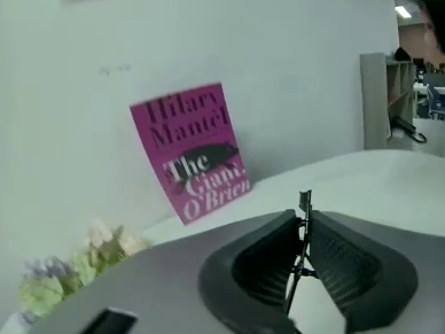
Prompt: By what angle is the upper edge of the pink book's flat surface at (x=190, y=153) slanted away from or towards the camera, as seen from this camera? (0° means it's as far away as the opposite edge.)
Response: Towards the camera by 15 deg.

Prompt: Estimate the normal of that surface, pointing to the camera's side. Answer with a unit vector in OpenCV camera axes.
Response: x=0.28, y=0.32, z=-0.91

